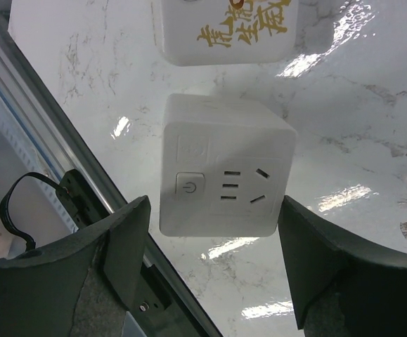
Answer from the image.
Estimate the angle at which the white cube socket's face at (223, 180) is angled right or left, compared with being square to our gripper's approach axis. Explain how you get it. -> Normal (right, down, forward): (0.06, 0.43, -0.90)
Fingers: (0.02, -0.77, 0.64)
Result: right by 6 degrees
